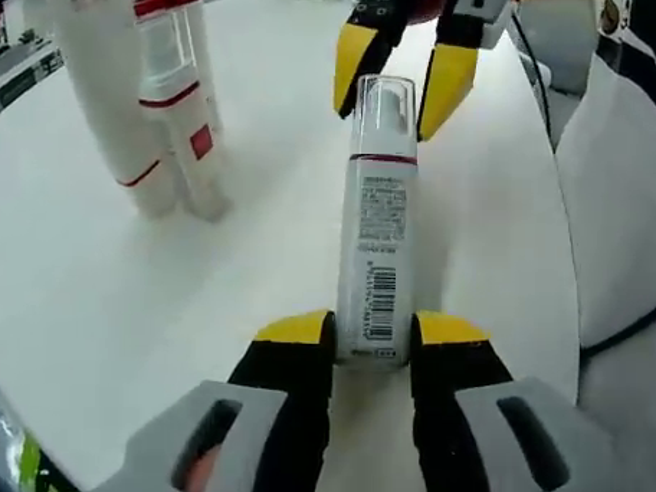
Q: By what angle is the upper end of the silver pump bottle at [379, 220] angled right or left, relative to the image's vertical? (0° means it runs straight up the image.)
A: Right by 3 degrees
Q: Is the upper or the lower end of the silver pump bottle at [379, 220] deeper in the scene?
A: The upper end
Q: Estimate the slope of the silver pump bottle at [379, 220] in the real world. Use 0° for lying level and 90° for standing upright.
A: 30 degrees
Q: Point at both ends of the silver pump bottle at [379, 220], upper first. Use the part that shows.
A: [385, 76] and [369, 364]
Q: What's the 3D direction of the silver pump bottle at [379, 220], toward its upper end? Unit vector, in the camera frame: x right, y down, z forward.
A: (0.09, -0.99, 0.09)
